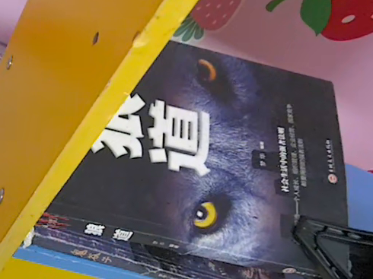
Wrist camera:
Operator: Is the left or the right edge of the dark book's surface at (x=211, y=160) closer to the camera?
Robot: Left.
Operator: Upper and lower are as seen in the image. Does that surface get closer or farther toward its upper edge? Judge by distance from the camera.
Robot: Farther.
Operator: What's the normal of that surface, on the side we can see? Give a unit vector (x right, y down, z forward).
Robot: x=0.40, y=-0.42, z=-0.81
